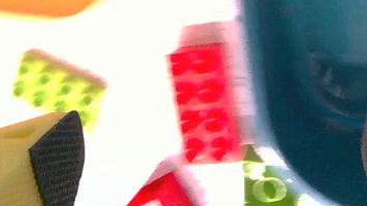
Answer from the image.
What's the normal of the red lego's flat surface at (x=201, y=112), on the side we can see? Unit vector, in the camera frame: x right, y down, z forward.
[-0.30, 0.31, -0.90]
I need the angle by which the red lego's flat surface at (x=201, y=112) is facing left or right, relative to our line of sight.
left by 16 degrees
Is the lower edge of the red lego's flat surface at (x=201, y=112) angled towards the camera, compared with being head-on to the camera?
no
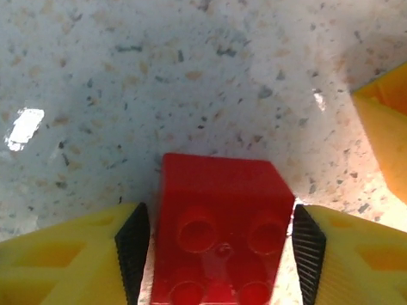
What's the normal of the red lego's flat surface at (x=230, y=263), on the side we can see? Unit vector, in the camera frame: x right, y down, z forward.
[0.07, 0.46, -0.88]
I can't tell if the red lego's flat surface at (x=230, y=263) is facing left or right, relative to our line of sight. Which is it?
right
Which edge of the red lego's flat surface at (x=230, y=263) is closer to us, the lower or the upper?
upper
